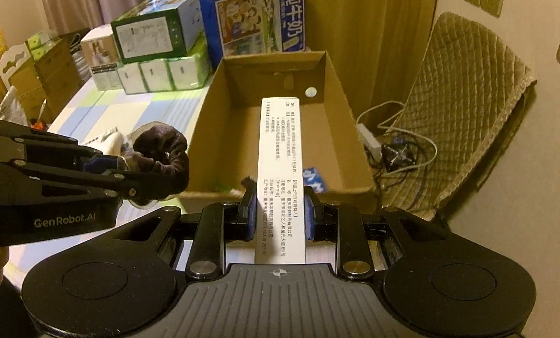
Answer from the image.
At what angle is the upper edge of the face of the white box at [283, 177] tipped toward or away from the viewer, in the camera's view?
25 deg away.
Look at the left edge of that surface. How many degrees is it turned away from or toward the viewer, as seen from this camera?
1 deg toward.
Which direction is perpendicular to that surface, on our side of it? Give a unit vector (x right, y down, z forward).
x=0.00, y=-0.46, z=-0.89
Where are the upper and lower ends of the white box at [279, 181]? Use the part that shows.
[279, 97] and [280, 264]
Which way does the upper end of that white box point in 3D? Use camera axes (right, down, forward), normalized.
x=-0.01, y=-0.89, z=0.46
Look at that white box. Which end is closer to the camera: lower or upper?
Lower.
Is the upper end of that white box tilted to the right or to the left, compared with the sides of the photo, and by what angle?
0 deg.
